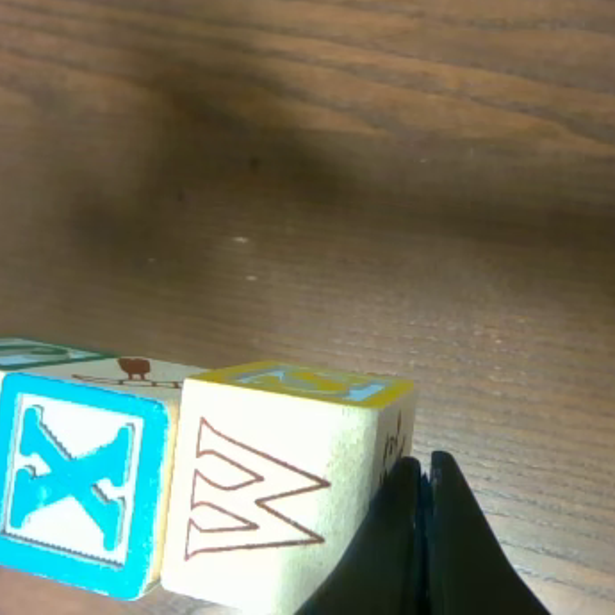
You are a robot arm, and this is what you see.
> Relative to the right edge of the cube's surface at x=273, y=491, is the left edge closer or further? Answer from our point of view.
Further
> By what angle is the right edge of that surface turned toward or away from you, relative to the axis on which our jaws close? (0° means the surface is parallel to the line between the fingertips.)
Toward by 10 degrees
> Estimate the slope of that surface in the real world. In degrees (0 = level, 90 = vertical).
6 degrees
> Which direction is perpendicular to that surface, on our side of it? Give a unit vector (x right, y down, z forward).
(-0.34, -0.02, -0.94)
